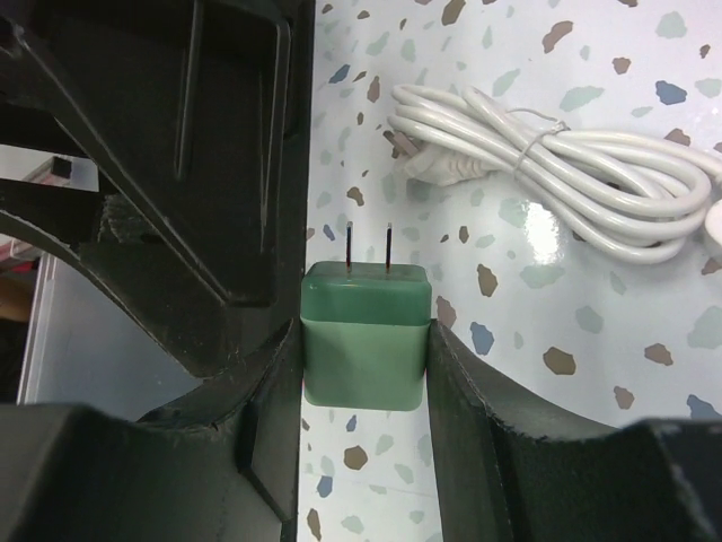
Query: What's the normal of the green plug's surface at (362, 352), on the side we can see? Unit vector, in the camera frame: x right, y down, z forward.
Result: x=-0.07, y=0.32, z=-0.95
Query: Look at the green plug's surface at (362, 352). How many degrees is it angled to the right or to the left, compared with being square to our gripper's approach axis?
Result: 3° left
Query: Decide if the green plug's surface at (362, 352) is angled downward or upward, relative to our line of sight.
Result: down
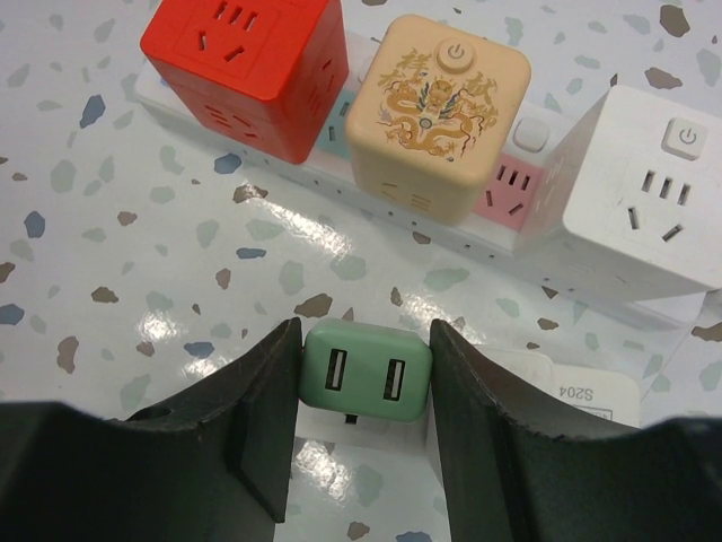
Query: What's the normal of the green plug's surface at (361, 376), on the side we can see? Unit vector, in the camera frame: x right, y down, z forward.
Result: x=-0.05, y=-0.03, z=-1.00
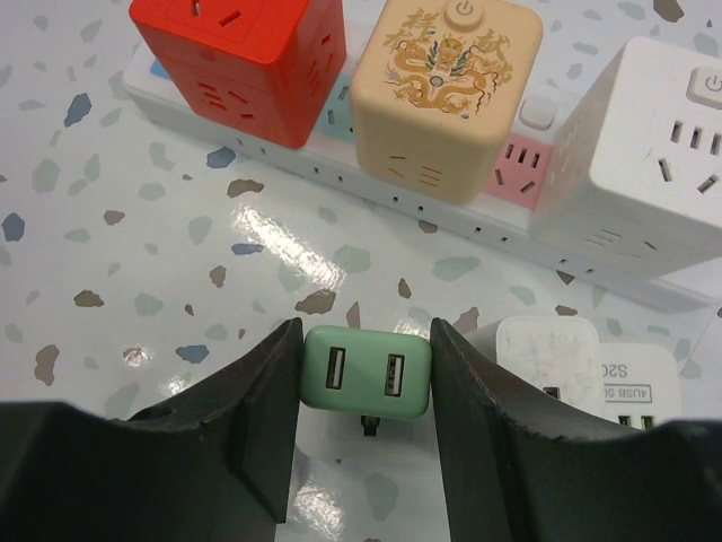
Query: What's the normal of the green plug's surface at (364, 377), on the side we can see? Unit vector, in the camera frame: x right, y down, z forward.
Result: x=-0.07, y=-0.14, z=-0.99
